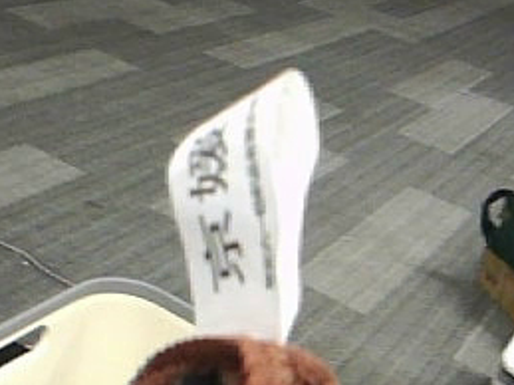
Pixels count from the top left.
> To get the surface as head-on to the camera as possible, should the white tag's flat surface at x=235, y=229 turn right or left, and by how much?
Turn it right by 32°.
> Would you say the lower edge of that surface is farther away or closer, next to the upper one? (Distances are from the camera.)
Closer.
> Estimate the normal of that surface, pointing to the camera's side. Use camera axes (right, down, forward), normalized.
[-0.50, -0.19, -0.84]
